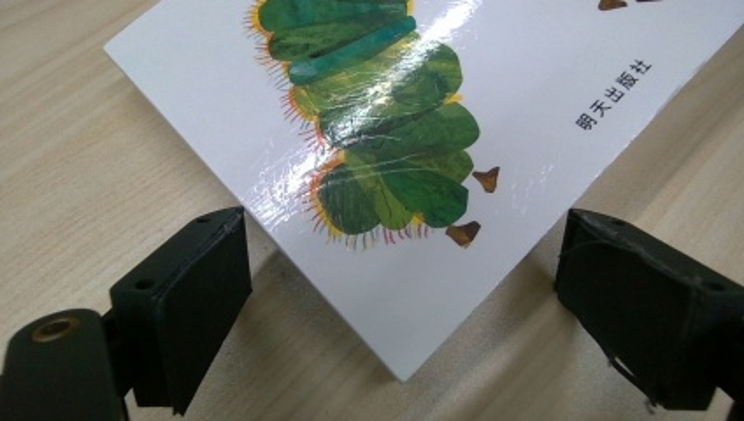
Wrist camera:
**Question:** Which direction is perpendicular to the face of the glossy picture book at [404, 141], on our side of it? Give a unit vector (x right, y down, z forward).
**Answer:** x=-0.08, y=-0.26, z=-0.96

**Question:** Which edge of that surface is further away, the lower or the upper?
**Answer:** upper

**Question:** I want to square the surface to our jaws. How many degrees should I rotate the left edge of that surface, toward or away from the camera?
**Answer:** turn it toward the camera by 5 degrees

